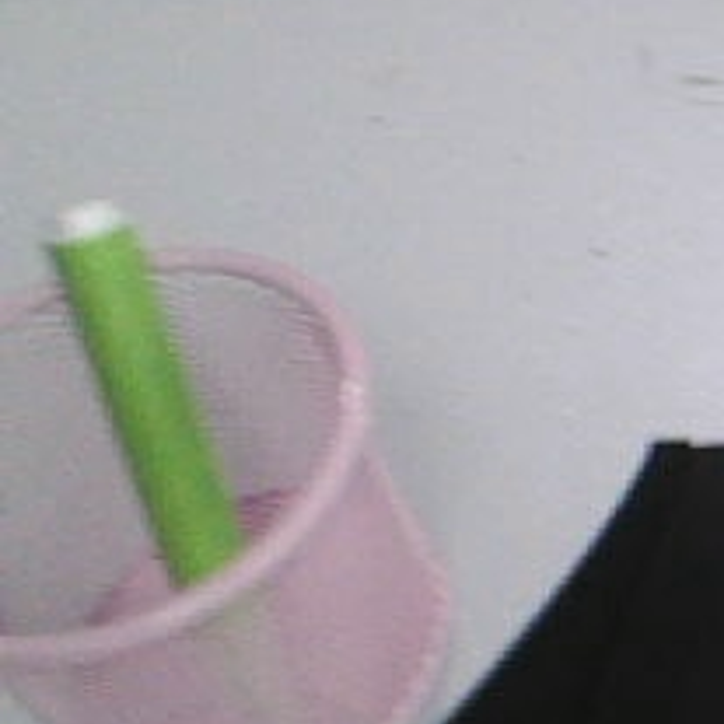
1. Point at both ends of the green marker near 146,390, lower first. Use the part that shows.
210,575 and 81,205
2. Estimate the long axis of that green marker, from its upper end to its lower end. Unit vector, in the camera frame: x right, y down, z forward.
(0.22, 0.79, 0.57)
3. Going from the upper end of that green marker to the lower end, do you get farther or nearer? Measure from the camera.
Farther
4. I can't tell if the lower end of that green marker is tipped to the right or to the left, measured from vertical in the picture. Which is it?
Right
